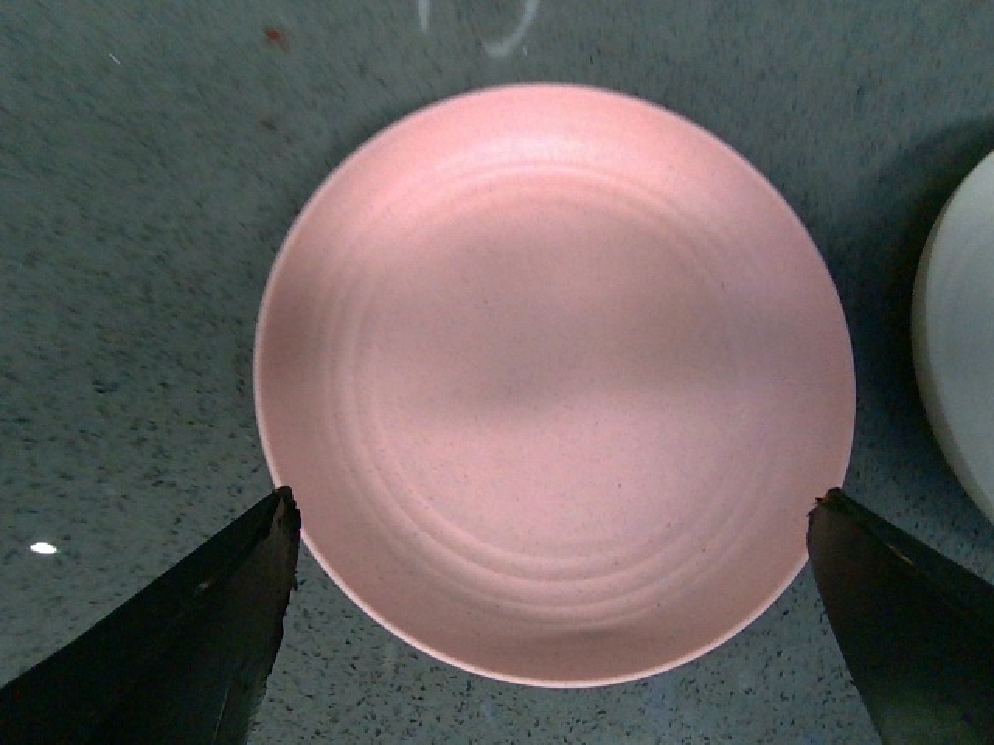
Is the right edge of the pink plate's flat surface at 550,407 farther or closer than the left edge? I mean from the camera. Farther
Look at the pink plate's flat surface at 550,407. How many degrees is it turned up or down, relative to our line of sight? Up by 10°
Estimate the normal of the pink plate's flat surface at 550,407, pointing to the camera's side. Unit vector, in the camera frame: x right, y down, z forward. [0.08, -0.23, -0.97]
